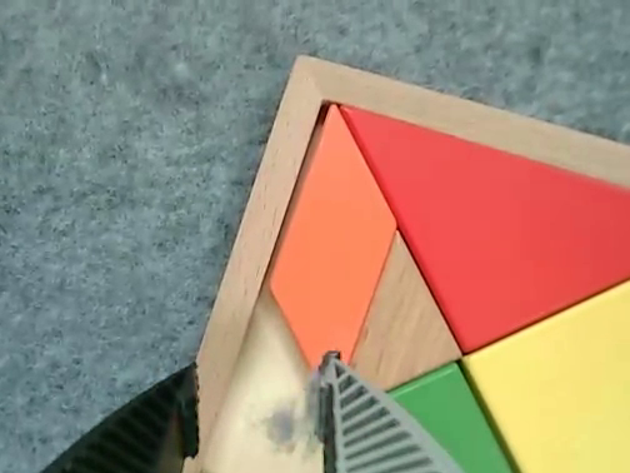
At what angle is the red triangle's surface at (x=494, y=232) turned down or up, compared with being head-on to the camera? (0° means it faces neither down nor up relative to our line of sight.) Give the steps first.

Normal (right, down, forward): x=0.03, y=-0.15, z=-0.99
Result: up by 9 degrees

